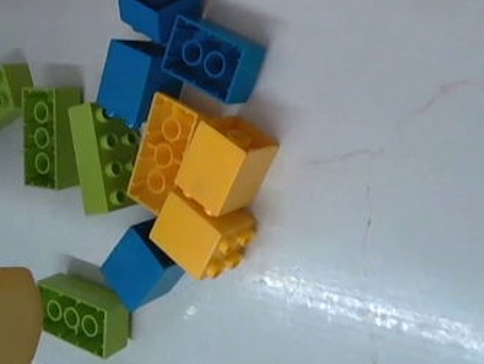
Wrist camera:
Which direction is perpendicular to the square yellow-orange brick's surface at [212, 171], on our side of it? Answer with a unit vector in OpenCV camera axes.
(-0.54, 0.18, -0.82)

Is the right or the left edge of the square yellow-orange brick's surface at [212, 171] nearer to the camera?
right

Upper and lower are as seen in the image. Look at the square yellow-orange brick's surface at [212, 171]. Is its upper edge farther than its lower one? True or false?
false

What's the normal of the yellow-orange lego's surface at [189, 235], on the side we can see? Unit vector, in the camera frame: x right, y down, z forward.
(-0.56, 0.18, -0.81)

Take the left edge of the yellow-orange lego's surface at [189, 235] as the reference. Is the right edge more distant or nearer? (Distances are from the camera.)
nearer

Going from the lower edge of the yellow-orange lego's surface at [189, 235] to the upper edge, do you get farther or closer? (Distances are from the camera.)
closer

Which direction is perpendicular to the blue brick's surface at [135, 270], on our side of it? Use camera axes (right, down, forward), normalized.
(-0.55, 0.19, -0.81)

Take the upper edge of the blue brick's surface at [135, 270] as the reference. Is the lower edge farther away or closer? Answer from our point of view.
farther away

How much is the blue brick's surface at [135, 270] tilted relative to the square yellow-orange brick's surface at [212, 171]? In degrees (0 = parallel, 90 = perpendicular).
1°

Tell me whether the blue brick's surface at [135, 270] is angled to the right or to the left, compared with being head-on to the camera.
left

